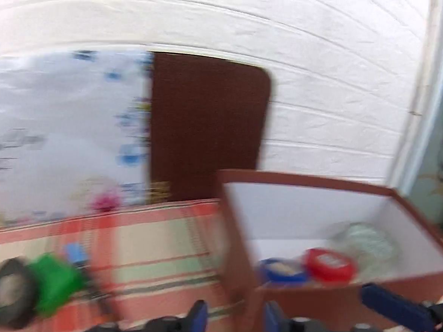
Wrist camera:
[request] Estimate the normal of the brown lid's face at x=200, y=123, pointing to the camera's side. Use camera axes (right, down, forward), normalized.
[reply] [0.40, 0.33, -0.86]
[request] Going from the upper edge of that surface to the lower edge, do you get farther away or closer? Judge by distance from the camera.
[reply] farther away
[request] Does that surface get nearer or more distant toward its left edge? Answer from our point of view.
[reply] nearer
